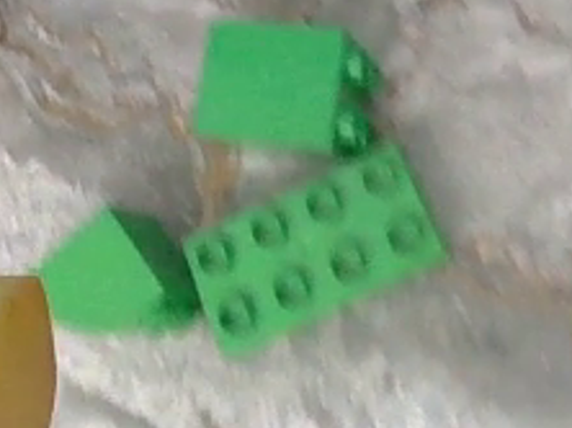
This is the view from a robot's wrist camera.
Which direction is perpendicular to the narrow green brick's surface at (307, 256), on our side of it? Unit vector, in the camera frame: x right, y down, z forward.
[-0.26, -0.04, -0.96]
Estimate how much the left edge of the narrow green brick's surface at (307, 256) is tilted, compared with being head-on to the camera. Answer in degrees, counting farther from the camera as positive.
14
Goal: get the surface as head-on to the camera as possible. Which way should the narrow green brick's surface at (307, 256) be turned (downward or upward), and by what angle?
0°
